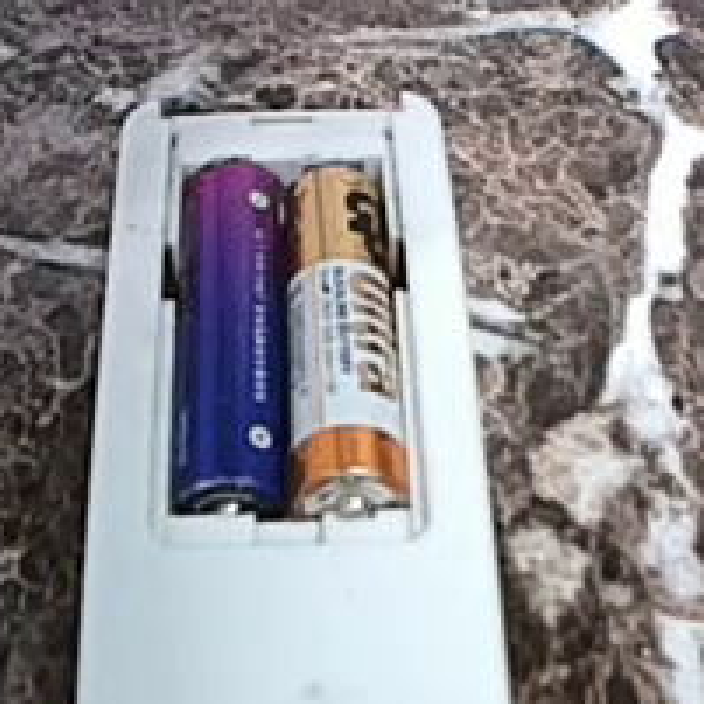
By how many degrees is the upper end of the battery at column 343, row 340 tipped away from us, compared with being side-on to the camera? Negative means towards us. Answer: 42
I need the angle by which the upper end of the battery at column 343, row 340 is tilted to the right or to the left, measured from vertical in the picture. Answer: left by 4°
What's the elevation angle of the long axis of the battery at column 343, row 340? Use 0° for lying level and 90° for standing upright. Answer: 1°
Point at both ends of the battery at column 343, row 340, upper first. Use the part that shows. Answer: column 330, row 165 and column 355, row 514
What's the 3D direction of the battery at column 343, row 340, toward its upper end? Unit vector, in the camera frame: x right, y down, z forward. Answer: x=-0.05, y=-0.76, z=0.65
